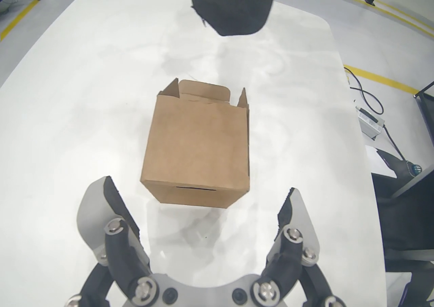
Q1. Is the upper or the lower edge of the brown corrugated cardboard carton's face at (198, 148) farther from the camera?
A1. upper

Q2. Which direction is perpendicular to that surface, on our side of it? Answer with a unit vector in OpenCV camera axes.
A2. x=0.14, y=-0.46, z=-0.87

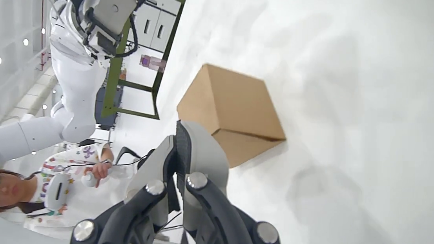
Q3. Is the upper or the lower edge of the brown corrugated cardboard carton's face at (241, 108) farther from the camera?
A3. upper

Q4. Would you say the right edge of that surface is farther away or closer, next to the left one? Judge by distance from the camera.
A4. farther away

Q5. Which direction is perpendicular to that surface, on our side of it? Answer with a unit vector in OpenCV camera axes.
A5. x=0.48, y=-0.51, z=-0.71

